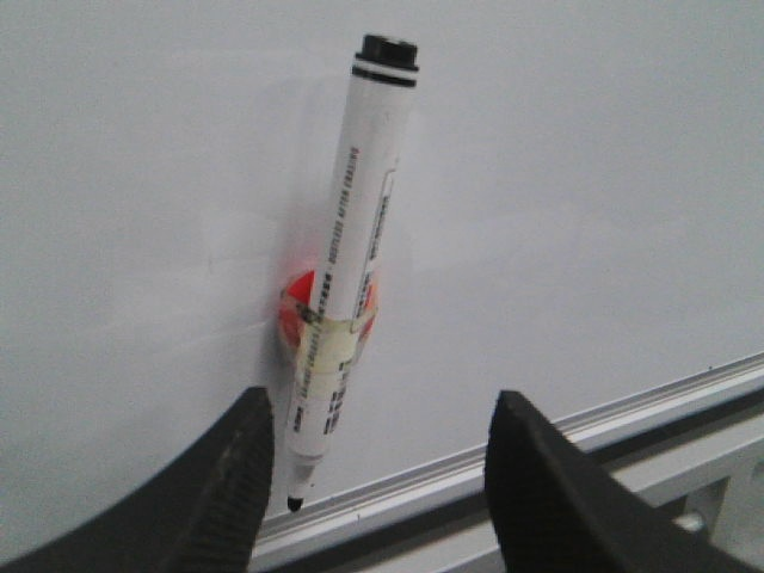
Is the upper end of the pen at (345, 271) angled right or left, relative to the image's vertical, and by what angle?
right by 12 degrees
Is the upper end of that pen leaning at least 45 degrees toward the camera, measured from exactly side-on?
no
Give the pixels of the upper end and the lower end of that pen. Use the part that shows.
(395, 39) and (292, 510)
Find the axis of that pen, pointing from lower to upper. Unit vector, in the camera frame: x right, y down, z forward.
[0.22, -0.89, -0.40]
